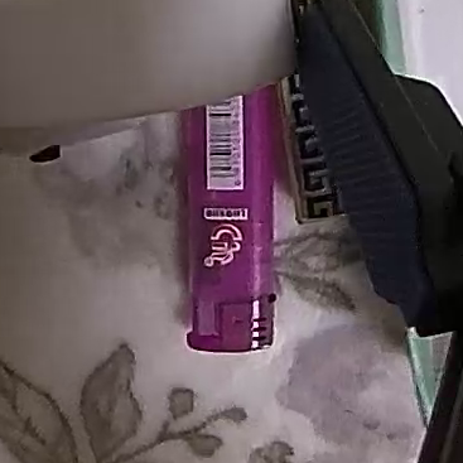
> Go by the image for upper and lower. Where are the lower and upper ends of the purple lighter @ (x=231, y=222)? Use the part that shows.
(x=232, y=354) and (x=227, y=88)
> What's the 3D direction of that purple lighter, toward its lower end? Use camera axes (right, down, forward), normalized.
[0.03, 0.97, 0.24]
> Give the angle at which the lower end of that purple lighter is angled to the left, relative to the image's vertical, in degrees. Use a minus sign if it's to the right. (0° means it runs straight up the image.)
-1
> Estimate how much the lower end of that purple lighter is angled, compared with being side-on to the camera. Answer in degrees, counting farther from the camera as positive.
14
